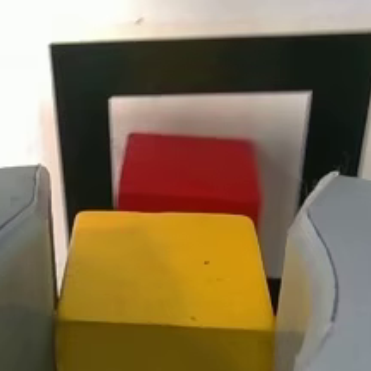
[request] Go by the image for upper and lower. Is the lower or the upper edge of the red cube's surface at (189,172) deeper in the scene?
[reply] upper
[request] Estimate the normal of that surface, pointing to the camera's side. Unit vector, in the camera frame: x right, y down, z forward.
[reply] [0.10, -0.86, -0.50]
